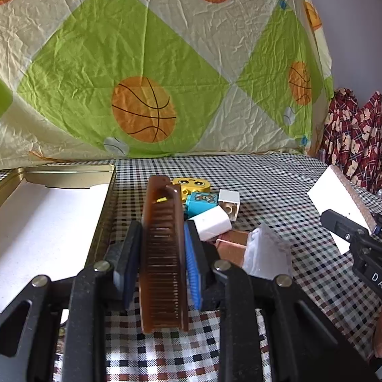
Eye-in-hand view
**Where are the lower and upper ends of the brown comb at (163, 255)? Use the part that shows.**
(163, 333) and (163, 175)

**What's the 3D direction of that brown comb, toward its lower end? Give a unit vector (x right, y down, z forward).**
x=0.08, y=0.83, z=-0.55

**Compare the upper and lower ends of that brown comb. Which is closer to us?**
lower

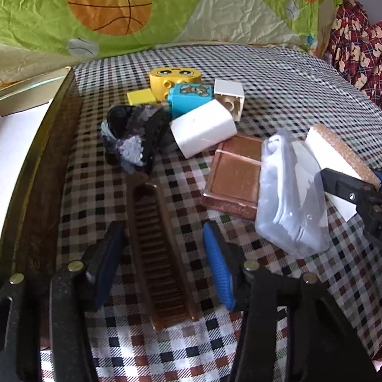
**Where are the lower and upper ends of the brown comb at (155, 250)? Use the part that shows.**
(173, 327) and (139, 172)

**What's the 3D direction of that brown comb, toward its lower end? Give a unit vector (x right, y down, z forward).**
x=0.29, y=0.78, z=-0.55

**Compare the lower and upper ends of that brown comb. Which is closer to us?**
lower

